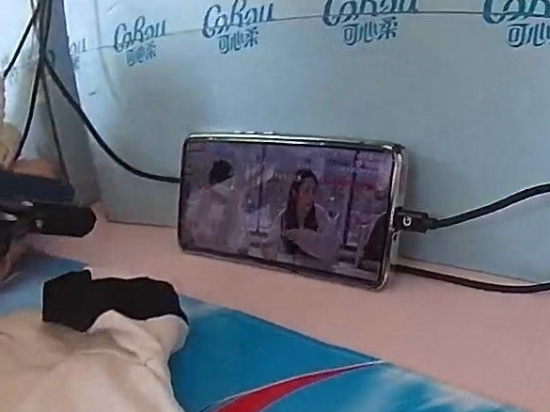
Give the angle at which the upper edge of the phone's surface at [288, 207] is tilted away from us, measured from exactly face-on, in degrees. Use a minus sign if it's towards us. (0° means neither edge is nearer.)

-2

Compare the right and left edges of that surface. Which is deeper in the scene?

Left

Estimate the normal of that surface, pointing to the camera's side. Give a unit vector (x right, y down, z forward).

[-0.68, 0.03, -0.73]

